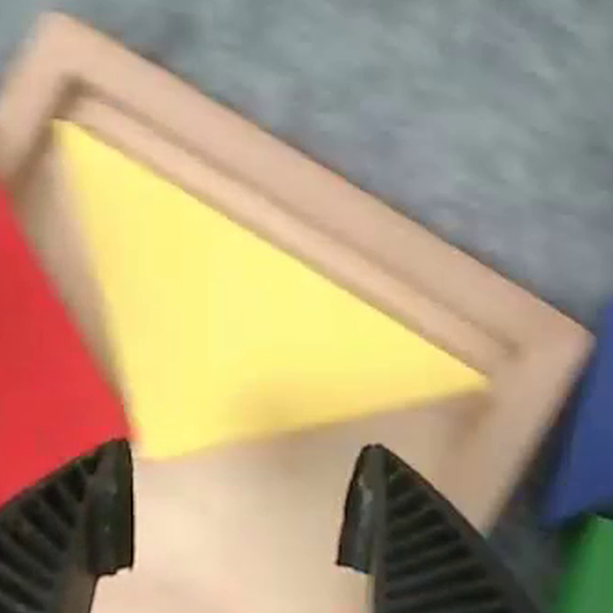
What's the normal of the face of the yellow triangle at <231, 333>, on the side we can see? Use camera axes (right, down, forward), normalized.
(0.06, -0.02, -1.00)
